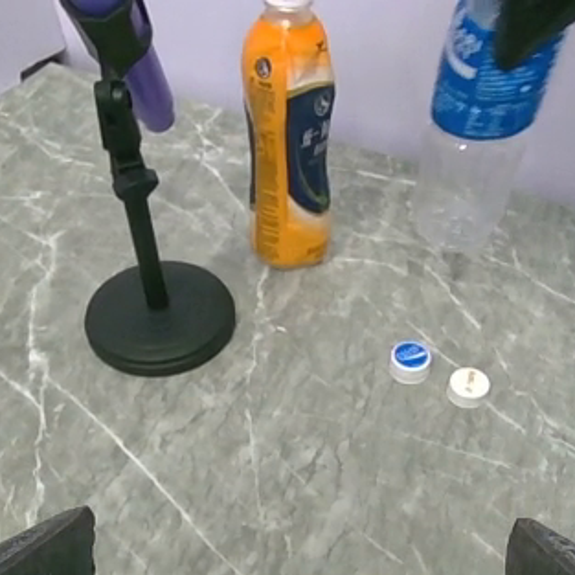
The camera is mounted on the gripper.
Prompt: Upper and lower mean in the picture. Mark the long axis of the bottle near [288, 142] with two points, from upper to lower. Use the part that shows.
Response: [283, 0] and [293, 267]

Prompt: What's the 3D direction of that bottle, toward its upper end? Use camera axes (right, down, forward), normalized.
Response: (-0.03, -0.77, -0.64)

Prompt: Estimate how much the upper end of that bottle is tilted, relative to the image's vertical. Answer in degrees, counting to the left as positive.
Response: 2

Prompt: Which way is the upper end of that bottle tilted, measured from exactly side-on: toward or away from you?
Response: Toward

